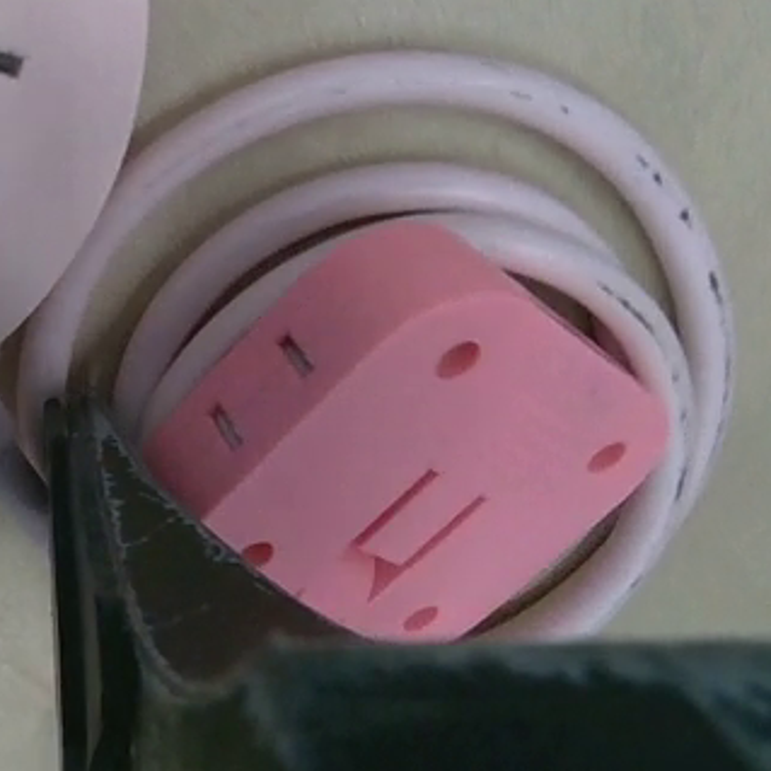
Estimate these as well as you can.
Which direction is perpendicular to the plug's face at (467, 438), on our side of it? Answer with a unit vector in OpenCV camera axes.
[0.43, 0.60, -0.68]
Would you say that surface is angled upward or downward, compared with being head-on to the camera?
Down
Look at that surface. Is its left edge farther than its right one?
No
